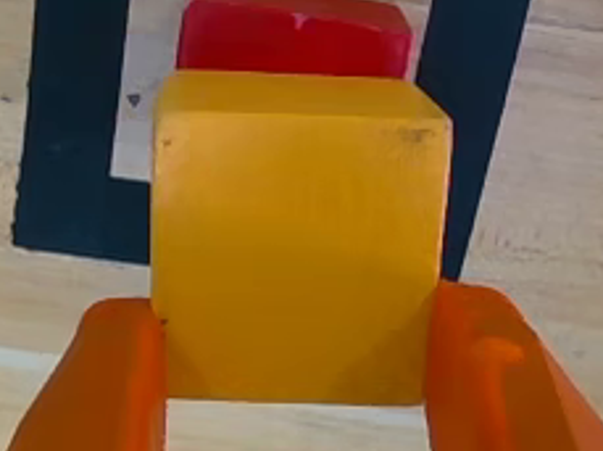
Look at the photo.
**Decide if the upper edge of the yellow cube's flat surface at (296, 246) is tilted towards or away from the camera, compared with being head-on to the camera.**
Towards.

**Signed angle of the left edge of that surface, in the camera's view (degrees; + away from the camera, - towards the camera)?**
-3

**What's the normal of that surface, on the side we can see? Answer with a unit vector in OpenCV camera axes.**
x=0.06, y=0.28, z=-0.96

